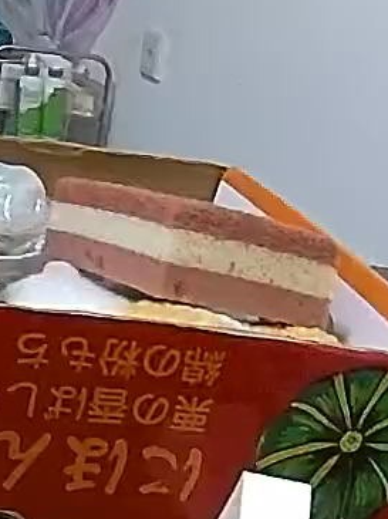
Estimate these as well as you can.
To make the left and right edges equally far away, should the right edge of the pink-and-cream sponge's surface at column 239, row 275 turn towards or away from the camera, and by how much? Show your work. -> Normal (right, down, forward): (0.51, 0.07, -0.86)
Result: Turn it towards the camera by 33°.
